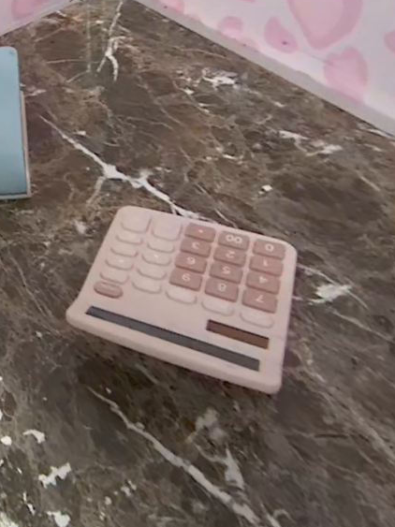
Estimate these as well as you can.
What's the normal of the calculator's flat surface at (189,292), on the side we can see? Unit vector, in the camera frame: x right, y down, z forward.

x=0.15, y=-0.75, z=-0.65

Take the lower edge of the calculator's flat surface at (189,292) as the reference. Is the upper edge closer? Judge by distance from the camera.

nope

